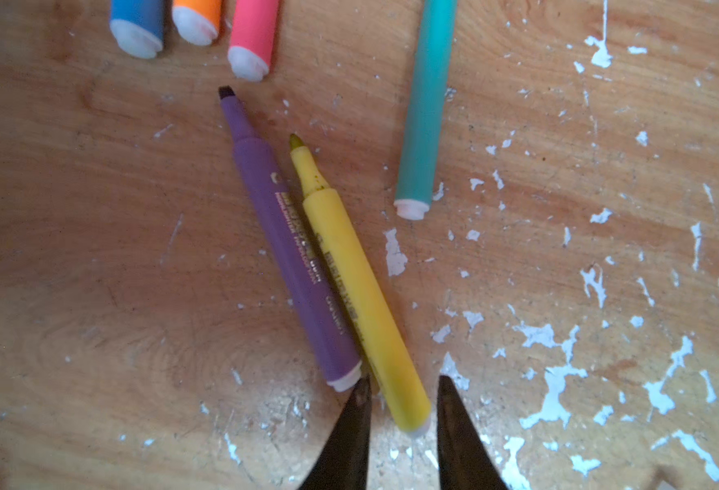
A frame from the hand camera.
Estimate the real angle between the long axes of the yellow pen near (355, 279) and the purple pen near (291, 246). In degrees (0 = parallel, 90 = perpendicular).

3°

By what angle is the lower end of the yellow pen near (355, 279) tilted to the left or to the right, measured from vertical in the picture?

to the right by 24°

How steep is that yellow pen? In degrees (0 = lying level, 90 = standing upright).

3°

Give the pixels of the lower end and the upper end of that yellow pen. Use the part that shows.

(423, 433) and (292, 134)

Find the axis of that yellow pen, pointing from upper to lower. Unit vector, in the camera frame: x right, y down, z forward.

(0.42, 0.90, -0.09)

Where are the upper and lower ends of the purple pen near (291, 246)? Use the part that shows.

(223, 86) and (352, 386)

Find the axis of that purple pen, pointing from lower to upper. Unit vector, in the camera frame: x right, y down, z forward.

(-0.42, -0.91, 0.04)

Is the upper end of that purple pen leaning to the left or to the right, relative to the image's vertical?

to the left

